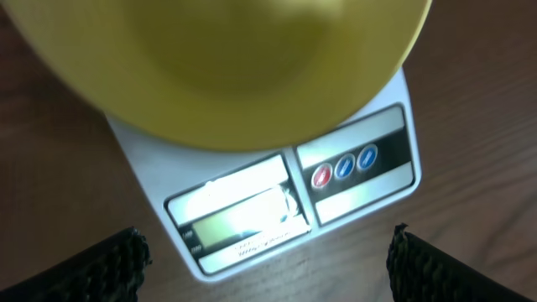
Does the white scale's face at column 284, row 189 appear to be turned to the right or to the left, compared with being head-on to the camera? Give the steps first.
Normal (right, down, forward): (0.21, 0.27, -0.94)
Result: right
